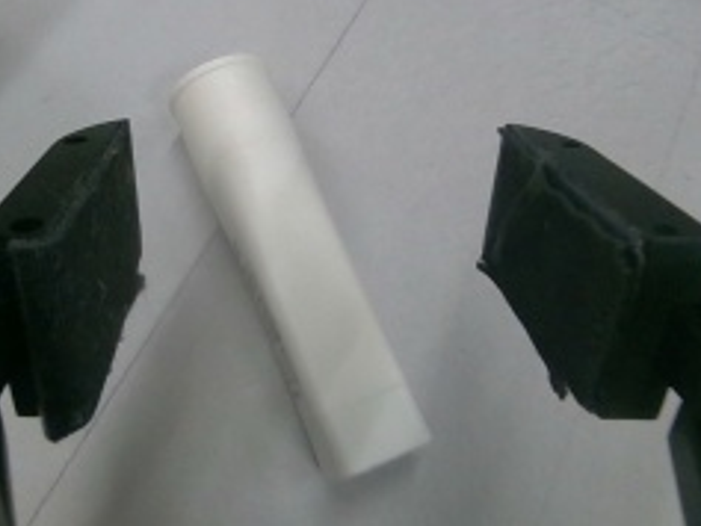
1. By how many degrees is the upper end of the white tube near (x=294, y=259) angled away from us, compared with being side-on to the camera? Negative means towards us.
14
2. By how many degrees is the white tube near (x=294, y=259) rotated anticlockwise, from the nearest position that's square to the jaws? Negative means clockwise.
28
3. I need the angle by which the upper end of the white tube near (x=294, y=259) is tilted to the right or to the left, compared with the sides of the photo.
left by 25°
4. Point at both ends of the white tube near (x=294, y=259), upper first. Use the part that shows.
(x=205, y=64) and (x=386, y=460)
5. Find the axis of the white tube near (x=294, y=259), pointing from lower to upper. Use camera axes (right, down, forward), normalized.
x=-0.42, y=-0.89, z=0.17
